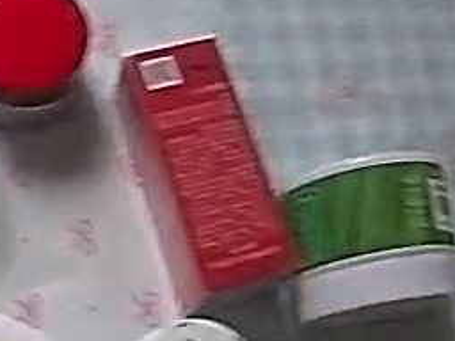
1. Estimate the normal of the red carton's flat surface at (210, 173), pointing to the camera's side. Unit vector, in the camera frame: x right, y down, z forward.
[0.18, -0.39, -0.90]
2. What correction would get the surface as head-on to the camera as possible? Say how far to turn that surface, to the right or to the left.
Turn it to the left by 10°
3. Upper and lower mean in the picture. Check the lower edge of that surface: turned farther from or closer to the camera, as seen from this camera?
Closer to the camera
